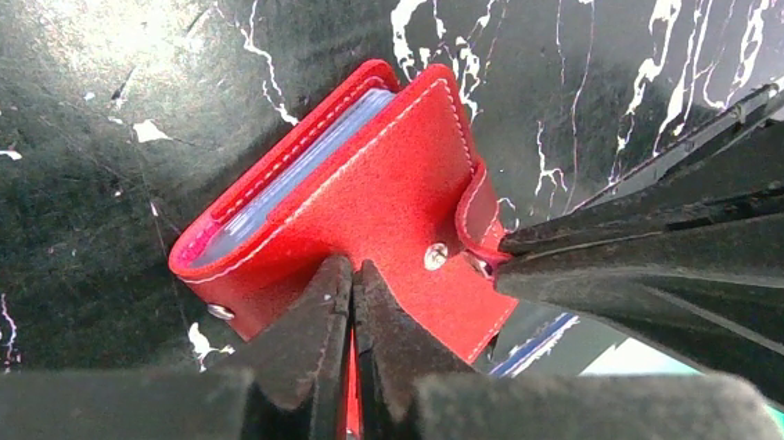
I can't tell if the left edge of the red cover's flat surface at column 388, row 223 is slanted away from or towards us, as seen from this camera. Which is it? Towards us
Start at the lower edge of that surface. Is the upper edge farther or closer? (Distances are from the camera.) Closer
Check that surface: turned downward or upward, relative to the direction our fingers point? Upward
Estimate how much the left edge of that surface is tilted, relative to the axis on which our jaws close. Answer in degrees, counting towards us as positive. 39
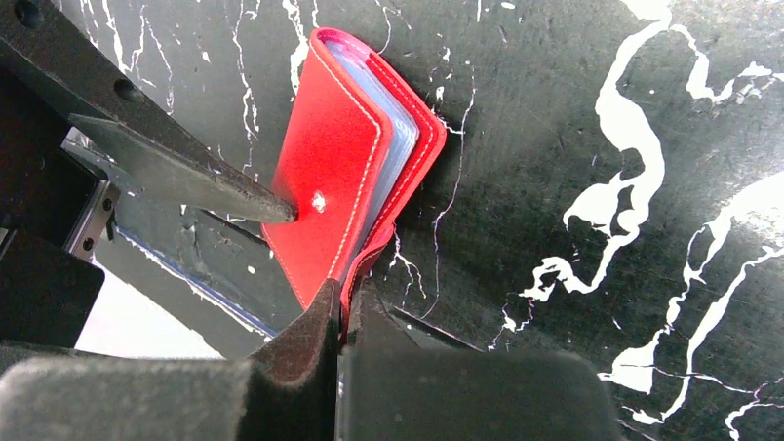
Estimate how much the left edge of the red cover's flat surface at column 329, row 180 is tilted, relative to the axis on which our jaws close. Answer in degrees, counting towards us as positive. -55
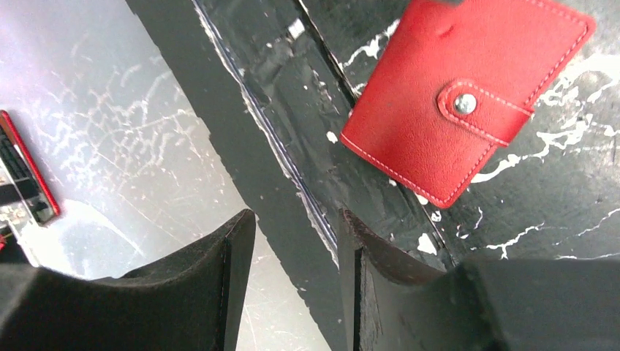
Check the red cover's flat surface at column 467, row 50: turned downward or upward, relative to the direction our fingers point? Upward
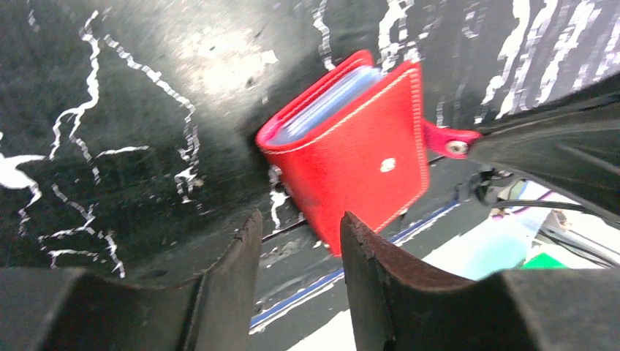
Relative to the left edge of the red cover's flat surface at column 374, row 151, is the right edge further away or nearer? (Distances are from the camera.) Further away
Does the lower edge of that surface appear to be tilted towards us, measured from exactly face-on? No
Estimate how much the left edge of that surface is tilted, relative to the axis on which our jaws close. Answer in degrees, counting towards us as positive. 31
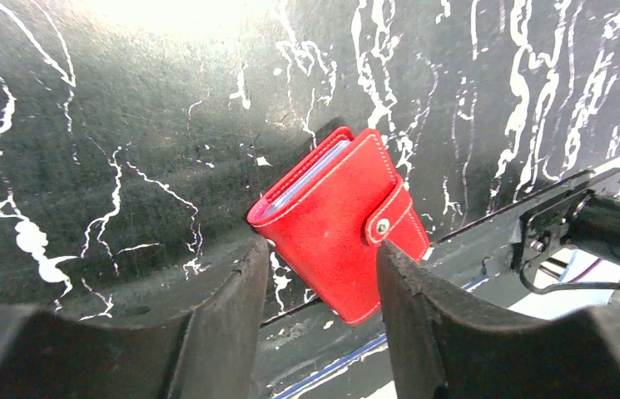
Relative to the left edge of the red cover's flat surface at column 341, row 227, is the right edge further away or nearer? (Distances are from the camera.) Further away
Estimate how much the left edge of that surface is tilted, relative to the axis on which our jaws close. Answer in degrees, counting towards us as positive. 30
